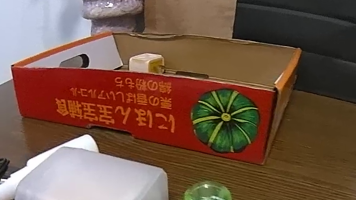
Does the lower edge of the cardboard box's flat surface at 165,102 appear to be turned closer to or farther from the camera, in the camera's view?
farther from the camera

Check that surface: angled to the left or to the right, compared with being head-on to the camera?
to the left

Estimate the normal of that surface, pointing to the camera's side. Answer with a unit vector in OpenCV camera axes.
x=-0.42, y=0.37, z=-0.83

